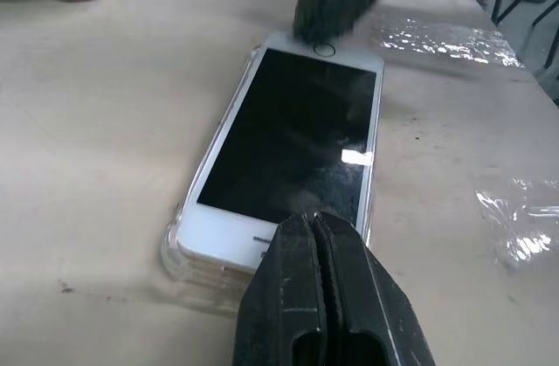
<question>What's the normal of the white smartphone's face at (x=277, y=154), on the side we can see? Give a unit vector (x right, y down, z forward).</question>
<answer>(0.13, -0.62, -0.78)</answer>
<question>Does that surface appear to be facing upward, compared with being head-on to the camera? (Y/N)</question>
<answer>Y</answer>
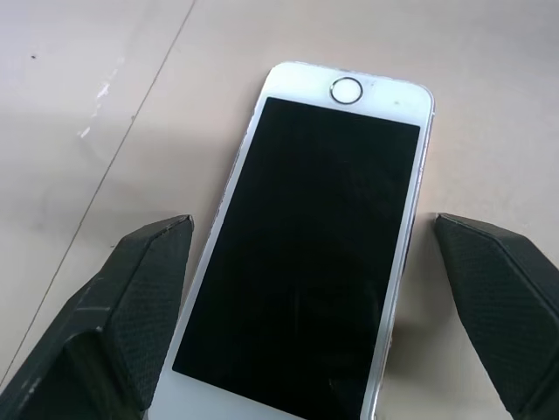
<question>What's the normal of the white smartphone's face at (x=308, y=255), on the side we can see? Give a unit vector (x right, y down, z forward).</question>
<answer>(-0.14, -0.32, -0.94)</answer>
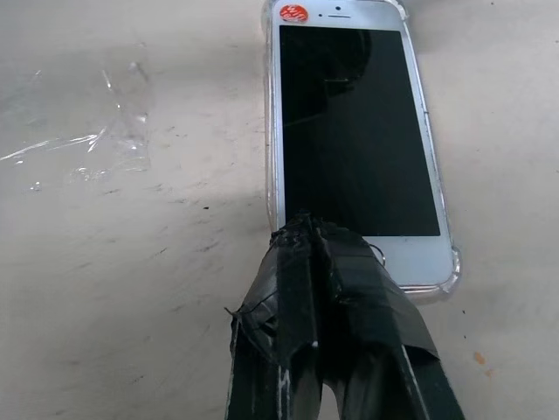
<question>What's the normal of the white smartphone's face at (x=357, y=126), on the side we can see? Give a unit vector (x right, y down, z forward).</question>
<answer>(0.07, -0.30, -0.95)</answer>
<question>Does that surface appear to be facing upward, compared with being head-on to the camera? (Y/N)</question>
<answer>Y</answer>
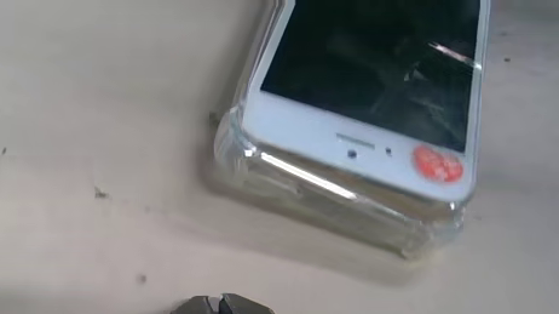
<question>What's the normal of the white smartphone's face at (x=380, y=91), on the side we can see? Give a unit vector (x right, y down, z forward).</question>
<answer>(0.26, -0.65, -0.72)</answer>
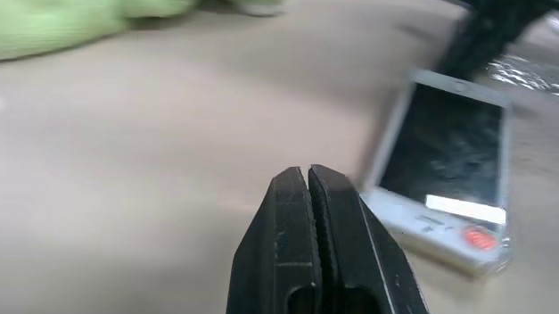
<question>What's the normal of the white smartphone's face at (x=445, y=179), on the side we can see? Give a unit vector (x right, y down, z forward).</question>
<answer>(0.07, -0.68, -0.73)</answer>
